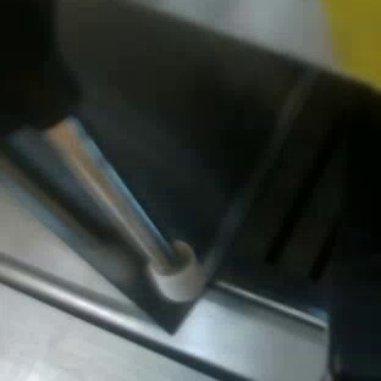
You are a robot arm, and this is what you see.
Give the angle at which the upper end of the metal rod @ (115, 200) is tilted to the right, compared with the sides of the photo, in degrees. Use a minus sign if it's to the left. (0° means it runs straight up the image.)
-38
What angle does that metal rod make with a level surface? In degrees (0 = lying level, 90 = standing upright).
86°
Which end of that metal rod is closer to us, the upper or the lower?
upper
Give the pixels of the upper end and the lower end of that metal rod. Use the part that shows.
(55, 124) and (172, 271)
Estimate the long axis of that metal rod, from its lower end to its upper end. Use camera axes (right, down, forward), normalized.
(-0.24, -0.45, -0.86)
